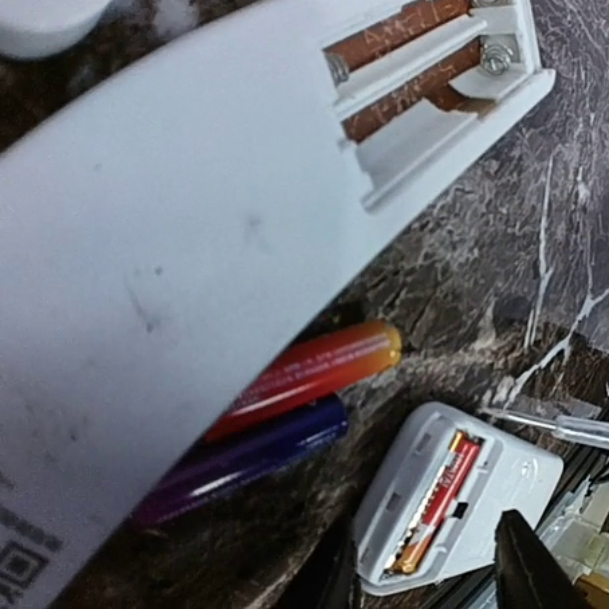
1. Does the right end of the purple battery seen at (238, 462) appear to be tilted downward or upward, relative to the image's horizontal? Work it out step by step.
Ends: right (345, 408); left (128, 513)
Result: Up
